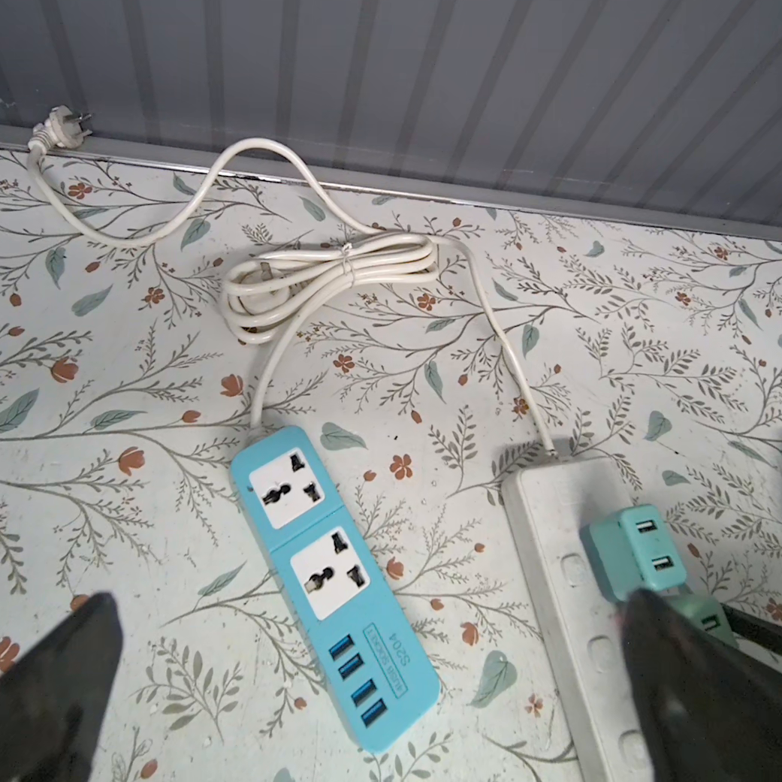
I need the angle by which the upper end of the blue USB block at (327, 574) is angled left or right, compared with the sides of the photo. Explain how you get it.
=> Ends: upper (257, 441); lower (409, 731)
Result: Left by 28 degrees
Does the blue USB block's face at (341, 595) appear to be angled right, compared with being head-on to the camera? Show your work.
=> Normal (right, down, forward): (0.24, -0.41, -0.88)
Result: Yes
